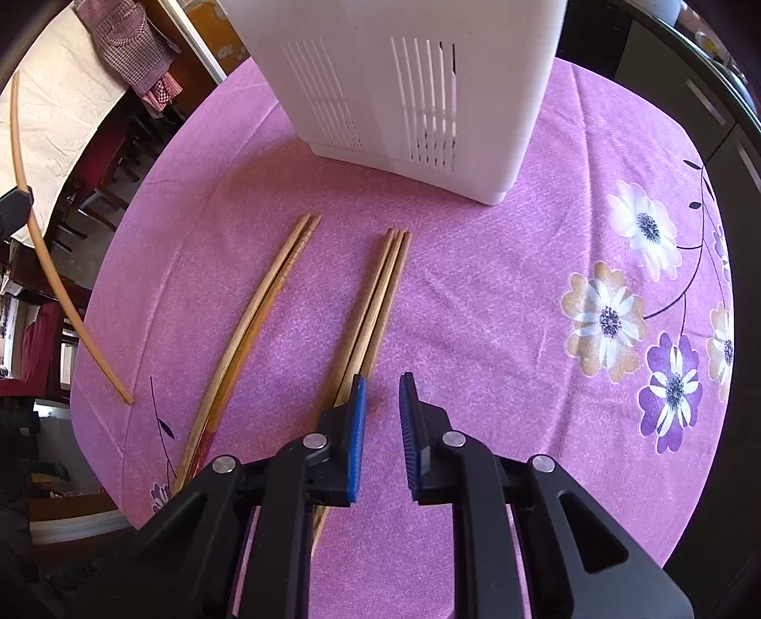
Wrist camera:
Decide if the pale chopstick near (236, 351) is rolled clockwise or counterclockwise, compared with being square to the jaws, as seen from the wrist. Clockwise
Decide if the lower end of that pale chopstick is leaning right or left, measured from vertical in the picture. Left
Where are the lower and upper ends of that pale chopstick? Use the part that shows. (180, 497) and (314, 213)
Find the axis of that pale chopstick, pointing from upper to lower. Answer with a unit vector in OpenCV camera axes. x=-0.46, y=0.87, z=-0.14
